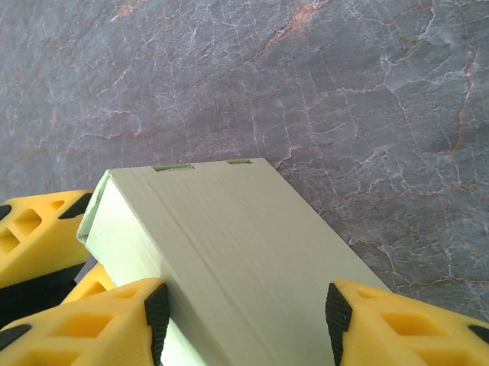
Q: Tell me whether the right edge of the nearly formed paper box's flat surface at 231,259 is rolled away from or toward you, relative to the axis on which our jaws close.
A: away
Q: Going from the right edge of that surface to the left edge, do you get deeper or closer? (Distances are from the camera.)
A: closer
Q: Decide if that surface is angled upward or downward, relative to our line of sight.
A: up
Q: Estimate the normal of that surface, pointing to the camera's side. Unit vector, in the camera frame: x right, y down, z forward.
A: (0.51, -0.68, -0.52)
